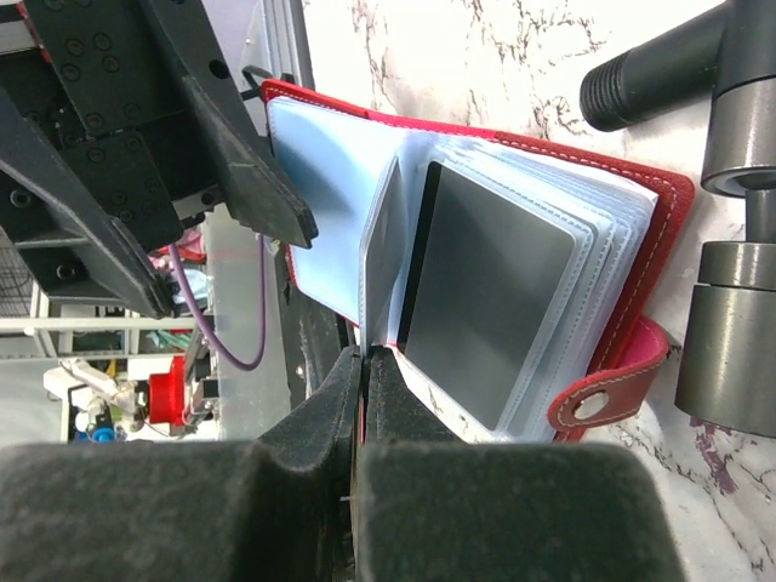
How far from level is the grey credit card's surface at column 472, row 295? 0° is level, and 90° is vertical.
17 deg.
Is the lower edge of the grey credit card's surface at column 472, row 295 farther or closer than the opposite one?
Farther.
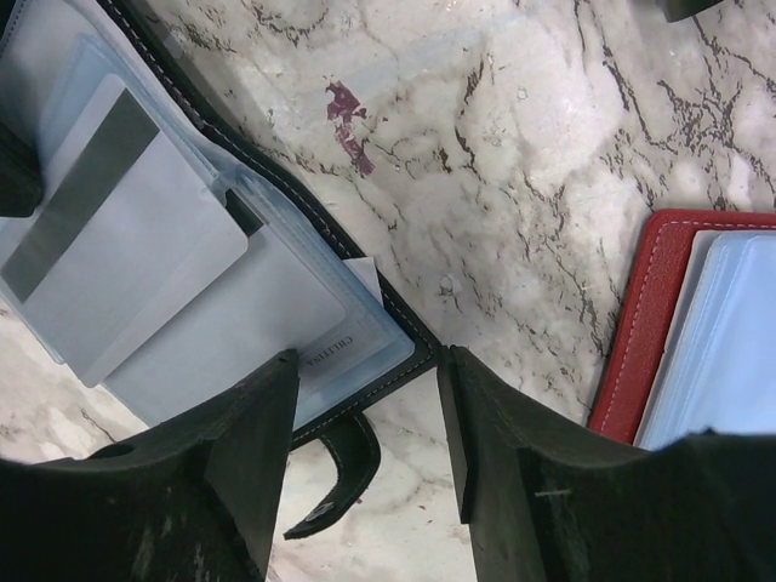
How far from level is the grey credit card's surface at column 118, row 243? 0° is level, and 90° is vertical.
10 deg.
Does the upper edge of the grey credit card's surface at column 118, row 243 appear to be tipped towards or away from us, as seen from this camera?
Towards us.
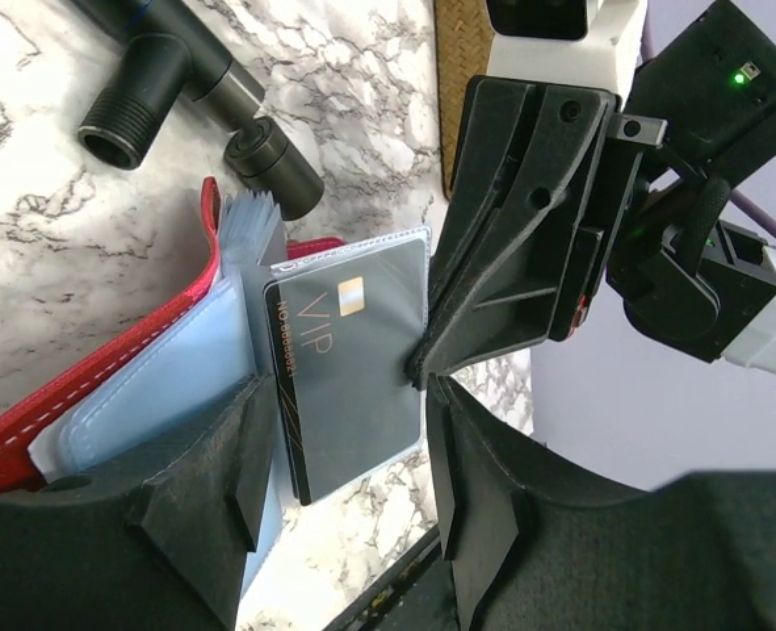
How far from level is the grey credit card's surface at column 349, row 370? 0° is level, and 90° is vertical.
32 deg.
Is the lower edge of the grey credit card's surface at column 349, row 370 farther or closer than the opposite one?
Farther.
